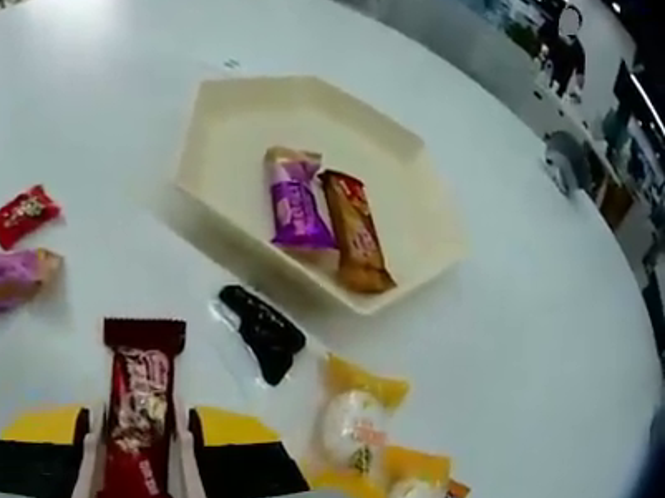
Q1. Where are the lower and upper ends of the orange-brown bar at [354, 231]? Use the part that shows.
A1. [368, 297] and [336, 166]

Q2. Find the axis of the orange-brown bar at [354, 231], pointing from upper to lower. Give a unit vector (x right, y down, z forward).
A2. [0.17, 0.84, -0.51]

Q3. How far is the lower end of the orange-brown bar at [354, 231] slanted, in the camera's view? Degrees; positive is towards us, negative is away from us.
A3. 34

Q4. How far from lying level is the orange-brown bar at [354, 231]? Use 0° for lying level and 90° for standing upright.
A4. 3°.

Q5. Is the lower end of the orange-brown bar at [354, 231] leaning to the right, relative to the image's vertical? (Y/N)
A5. Y

